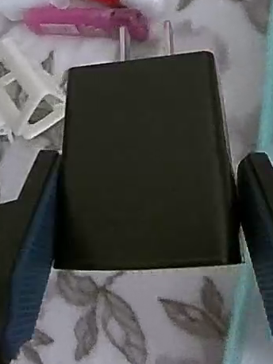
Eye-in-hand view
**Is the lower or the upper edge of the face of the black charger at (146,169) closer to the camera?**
lower

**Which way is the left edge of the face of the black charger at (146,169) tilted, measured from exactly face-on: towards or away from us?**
away

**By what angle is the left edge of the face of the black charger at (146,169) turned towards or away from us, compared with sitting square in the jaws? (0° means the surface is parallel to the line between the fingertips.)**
away by 10°

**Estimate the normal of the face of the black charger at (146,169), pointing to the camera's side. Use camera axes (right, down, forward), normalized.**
[-0.19, -0.19, -0.96]

